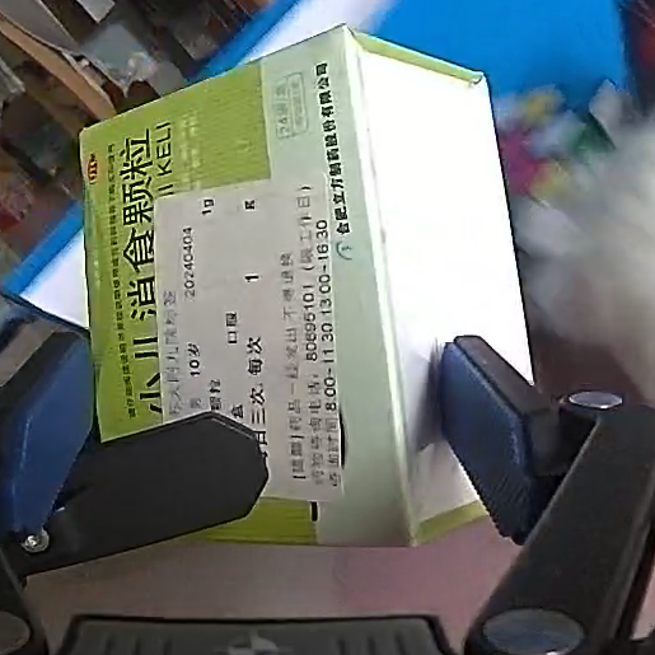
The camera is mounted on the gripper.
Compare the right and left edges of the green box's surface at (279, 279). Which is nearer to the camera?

right

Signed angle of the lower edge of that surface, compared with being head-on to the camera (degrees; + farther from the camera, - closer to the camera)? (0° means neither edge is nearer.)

-6

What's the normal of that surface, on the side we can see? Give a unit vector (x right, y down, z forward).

[-0.50, -0.04, -0.87]

